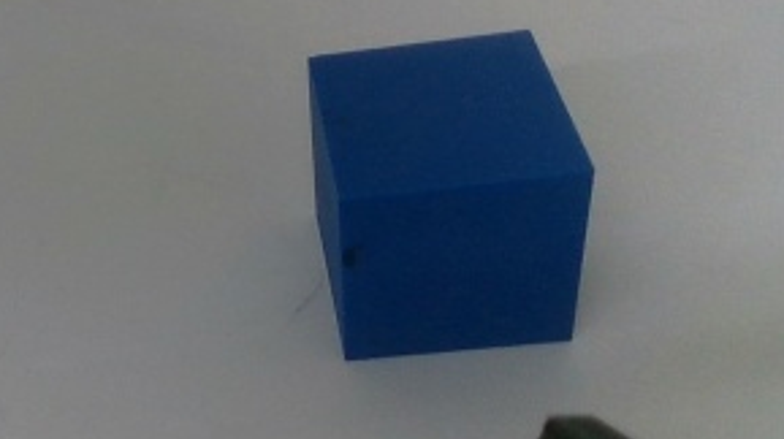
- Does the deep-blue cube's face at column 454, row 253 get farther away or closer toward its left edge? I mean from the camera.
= Closer
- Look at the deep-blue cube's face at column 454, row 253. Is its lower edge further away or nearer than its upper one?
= Further away
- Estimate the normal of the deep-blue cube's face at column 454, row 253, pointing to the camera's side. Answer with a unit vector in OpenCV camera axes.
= [0.15, 0.68, -0.71]
